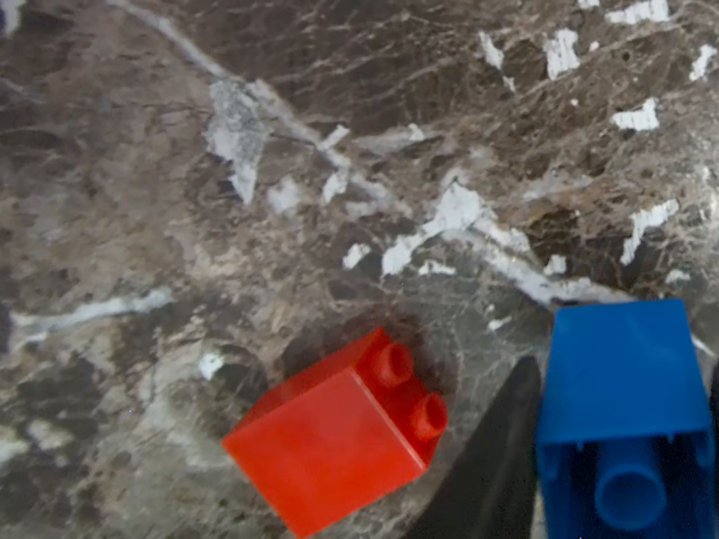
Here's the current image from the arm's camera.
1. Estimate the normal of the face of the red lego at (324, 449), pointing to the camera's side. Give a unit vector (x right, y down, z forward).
(-0.44, 0.43, -0.79)
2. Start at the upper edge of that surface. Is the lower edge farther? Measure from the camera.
Yes
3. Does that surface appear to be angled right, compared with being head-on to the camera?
No
